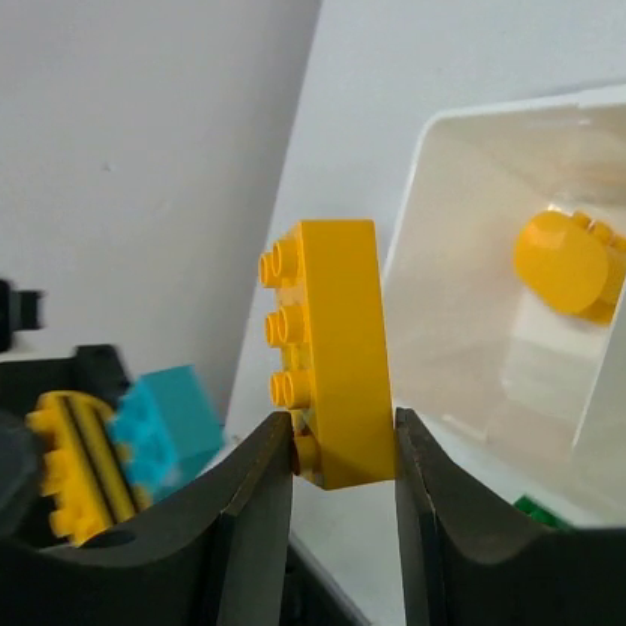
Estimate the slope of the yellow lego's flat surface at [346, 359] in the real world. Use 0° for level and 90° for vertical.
71 deg

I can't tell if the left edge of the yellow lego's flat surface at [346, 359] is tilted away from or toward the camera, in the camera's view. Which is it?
toward

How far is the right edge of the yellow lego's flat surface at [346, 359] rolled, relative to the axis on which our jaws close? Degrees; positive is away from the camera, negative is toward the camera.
16

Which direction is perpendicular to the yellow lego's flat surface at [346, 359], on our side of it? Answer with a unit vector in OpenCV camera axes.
x=0.18, y=-0.10, z=-0.98

